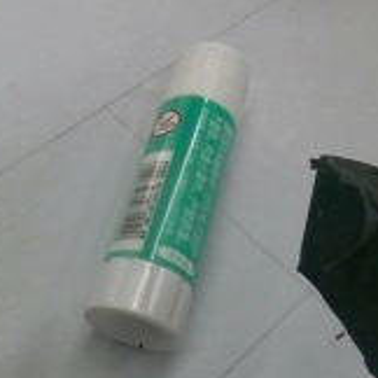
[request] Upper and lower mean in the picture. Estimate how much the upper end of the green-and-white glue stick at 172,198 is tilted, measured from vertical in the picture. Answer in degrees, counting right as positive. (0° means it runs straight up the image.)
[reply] 18
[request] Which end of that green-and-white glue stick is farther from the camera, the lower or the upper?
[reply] The upper end
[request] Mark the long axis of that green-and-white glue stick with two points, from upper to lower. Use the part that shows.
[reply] 222,44 and 124,343
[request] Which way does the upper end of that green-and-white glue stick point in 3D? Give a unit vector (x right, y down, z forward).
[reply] x=0.24, y=-0.79, z=0.57
